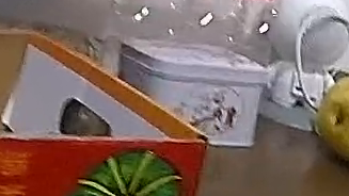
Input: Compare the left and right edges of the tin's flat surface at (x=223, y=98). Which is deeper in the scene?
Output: The right edge
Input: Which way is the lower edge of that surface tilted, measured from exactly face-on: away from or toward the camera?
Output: Away from the camera
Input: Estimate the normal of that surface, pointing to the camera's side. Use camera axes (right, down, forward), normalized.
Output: [0.52, 0.22, -0.83]
